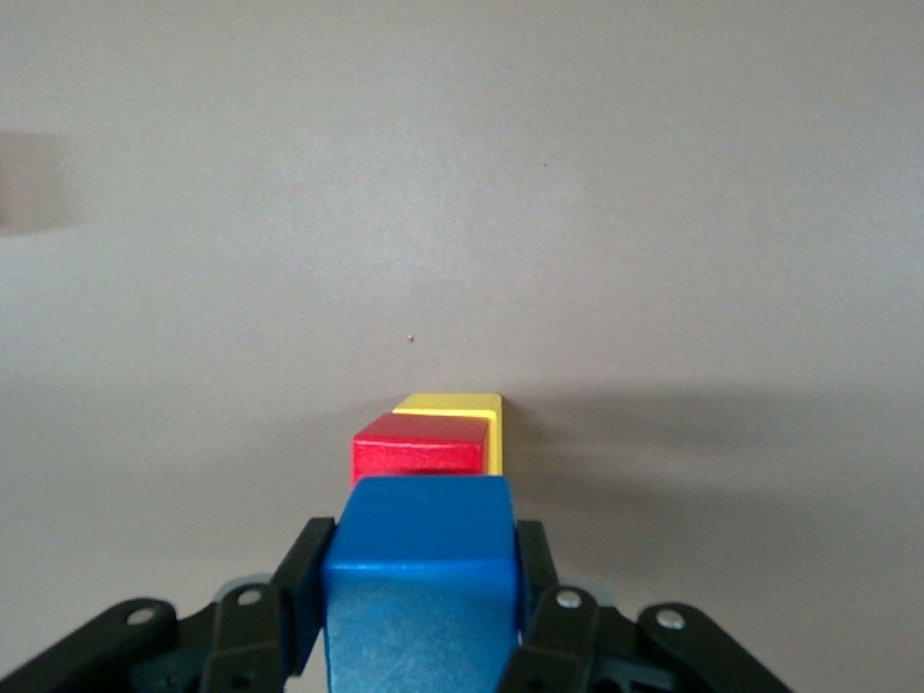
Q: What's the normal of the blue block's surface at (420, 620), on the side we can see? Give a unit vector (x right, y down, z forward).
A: [0.00, 0.06, -1.00]
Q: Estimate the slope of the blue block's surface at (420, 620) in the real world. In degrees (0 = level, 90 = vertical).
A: 6°
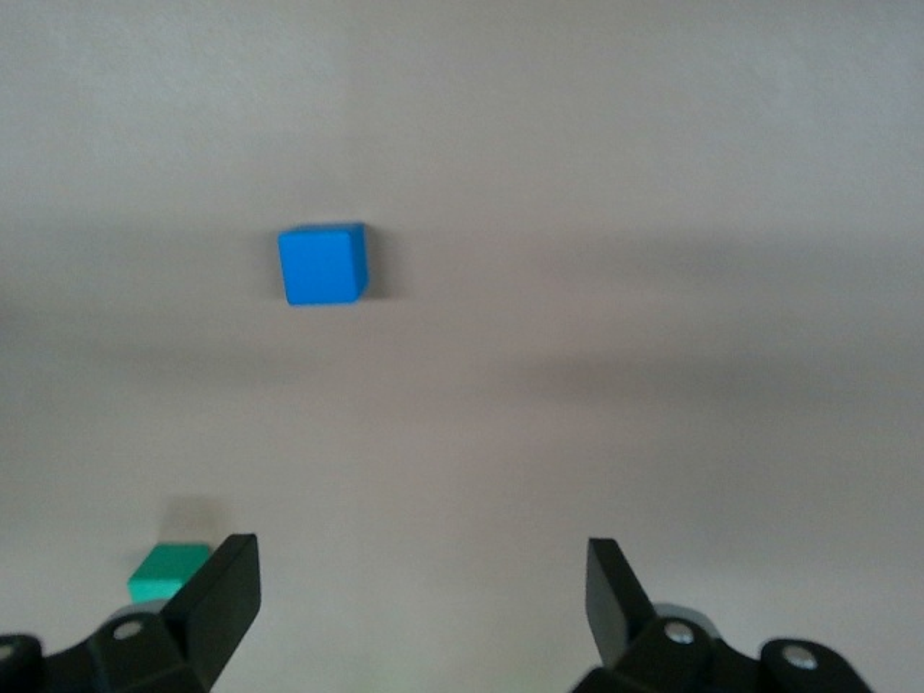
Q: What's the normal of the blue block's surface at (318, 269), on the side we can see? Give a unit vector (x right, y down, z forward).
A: [0.03, 0.31, -0.95]
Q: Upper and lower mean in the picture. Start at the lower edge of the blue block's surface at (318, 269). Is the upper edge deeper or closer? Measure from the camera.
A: closer
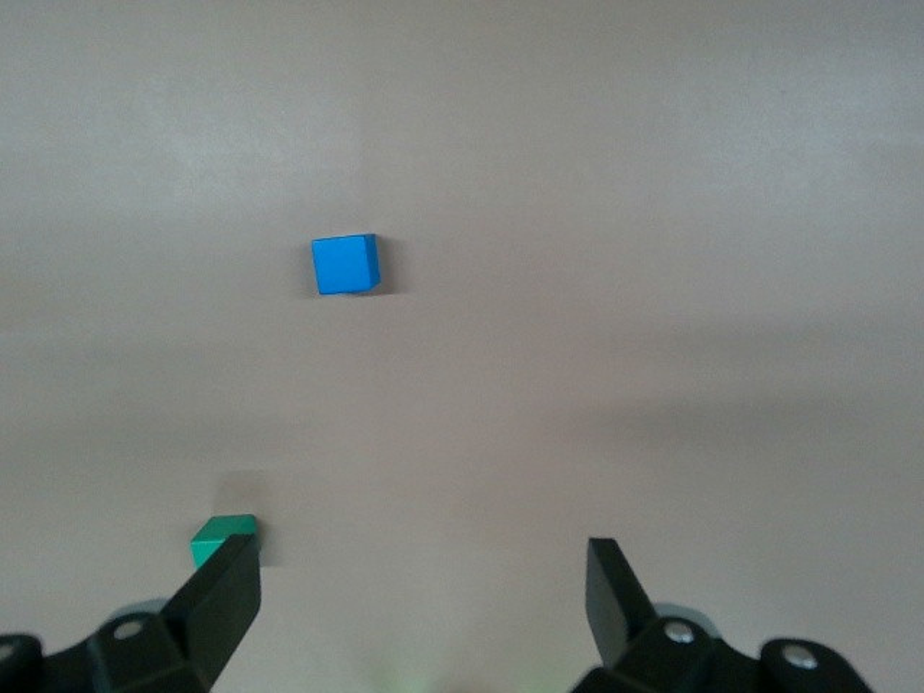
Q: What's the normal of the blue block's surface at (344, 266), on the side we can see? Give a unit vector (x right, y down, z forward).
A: [-0.01, 0.21, -0.98]
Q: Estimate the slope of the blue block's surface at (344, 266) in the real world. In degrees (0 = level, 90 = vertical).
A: 2°
